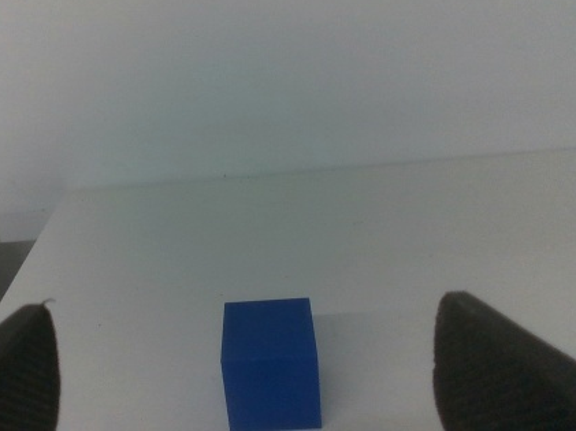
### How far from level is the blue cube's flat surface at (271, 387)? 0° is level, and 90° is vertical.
89°

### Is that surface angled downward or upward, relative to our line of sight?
down

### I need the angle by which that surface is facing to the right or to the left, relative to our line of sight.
right by 6°

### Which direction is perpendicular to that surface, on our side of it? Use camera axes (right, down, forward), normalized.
[0.11, 0.49, -0.86]

